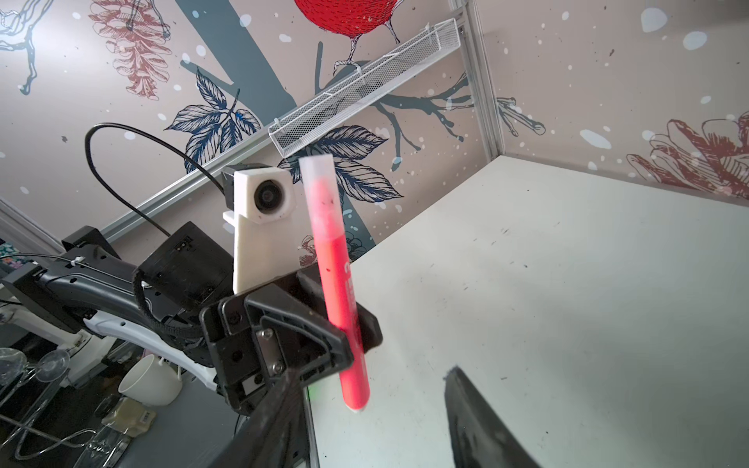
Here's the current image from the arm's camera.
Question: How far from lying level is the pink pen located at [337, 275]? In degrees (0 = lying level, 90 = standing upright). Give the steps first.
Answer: Ends: upper [313, 155]; lower [364, 409]
Axis, lower to upper (right, down, forward): [-0.16, -0.95, -0.27]
Up: [-0.44, -0.73, -0.52]
Result: 65°

